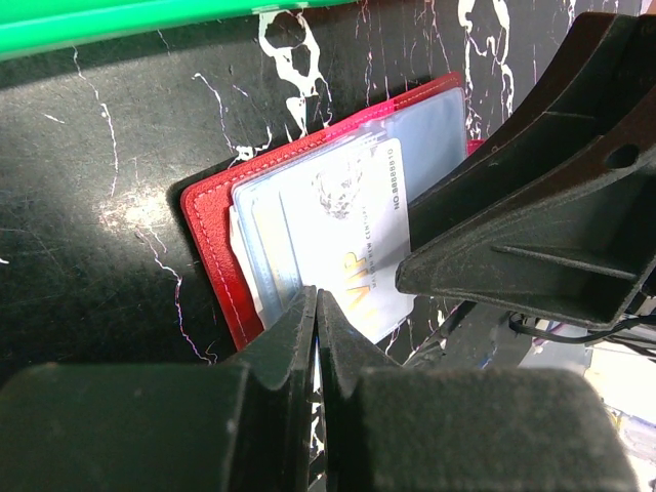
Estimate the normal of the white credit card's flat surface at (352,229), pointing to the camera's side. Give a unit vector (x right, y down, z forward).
[0.60, 0.27, -0.76]

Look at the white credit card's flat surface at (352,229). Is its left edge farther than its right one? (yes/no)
no

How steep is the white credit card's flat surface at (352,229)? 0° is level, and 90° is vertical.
9°

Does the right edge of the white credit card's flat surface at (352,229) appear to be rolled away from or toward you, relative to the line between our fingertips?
away

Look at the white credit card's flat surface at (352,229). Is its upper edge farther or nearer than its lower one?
nearer

